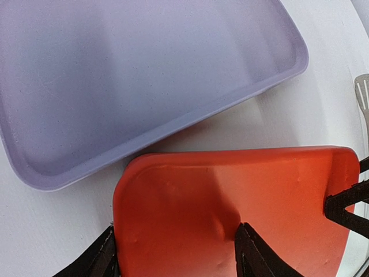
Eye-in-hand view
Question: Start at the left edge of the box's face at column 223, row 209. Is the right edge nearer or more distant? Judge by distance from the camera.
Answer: More distant

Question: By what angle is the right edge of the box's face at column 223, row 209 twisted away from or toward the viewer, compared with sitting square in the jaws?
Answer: 12 degrees away from the viewer

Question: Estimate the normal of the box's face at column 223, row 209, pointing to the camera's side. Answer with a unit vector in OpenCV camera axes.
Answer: x=0.24, y=-0.03, z=-0.97

